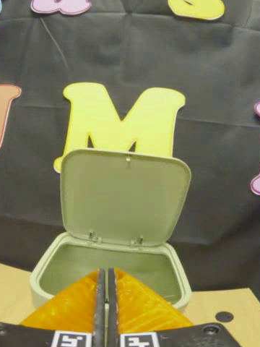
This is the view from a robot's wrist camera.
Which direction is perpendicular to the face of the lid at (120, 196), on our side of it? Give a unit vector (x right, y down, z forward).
[0.02, 0.24, -0.97]
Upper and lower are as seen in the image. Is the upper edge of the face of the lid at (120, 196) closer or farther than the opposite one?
closer
